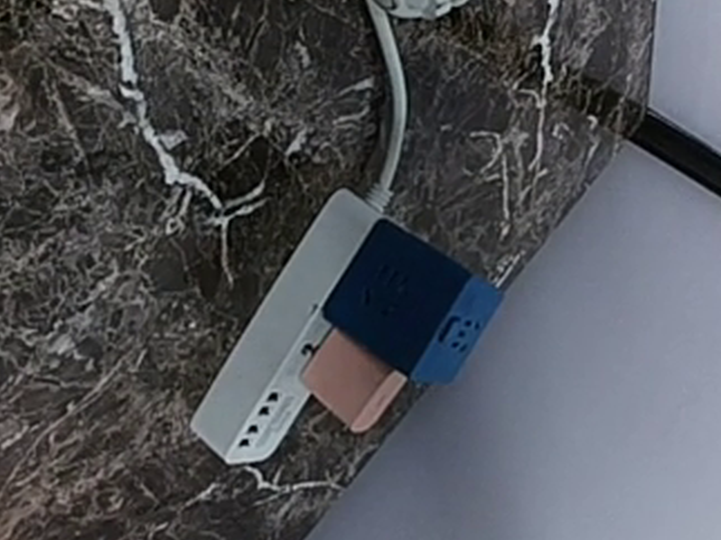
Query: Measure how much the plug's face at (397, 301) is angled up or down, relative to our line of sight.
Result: 8 degrees up
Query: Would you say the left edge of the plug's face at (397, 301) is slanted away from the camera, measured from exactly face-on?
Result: yes
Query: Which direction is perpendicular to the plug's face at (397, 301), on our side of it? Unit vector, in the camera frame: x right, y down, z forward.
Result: (-0.44, -0.16, -0.88)
